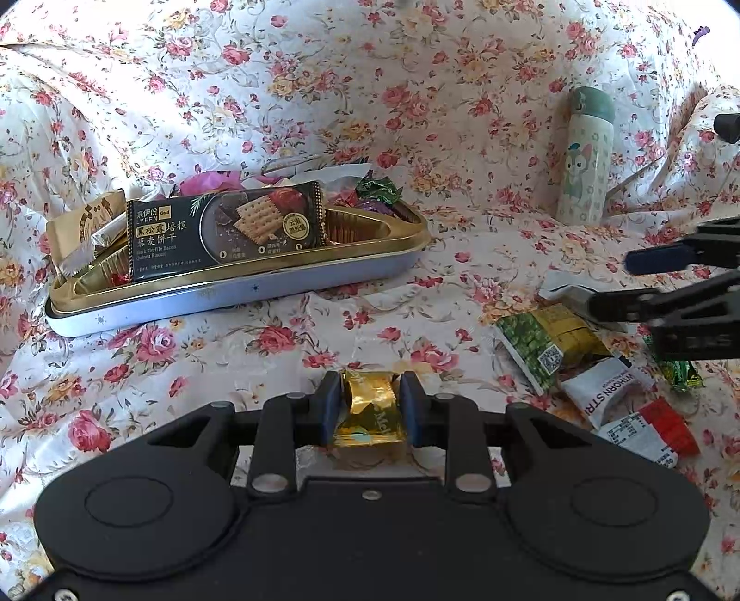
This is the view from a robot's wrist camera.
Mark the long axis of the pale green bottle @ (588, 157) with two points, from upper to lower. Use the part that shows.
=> (592, 87) and (578, 228)
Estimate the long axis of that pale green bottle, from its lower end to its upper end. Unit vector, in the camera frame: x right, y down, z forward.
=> x=0.08, y=-0.92, z=-0.37
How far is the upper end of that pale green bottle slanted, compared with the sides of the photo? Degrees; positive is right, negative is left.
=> 6
